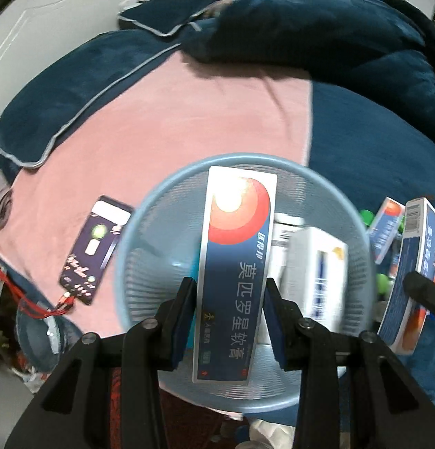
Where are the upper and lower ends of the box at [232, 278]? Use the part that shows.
[243, 168] and [220, 386]
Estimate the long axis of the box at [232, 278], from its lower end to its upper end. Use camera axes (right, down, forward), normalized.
[0.10, -0.99, 0.04]
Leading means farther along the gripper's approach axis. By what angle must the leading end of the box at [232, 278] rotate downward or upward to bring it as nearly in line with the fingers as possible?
Turn it downward by 74°
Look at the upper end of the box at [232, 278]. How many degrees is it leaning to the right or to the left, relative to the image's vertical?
To the right by 6°
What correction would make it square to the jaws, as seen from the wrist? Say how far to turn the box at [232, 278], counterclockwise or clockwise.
Turn it counterclockwise by 6°
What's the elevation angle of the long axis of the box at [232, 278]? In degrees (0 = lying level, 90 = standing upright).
21°
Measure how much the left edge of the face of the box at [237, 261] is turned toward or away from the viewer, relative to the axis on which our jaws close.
Toward the viewer by 4°
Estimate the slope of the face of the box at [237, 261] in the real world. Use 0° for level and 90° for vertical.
22°
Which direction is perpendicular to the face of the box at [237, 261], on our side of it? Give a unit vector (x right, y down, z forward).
[0.01, -0.04, -1.00]
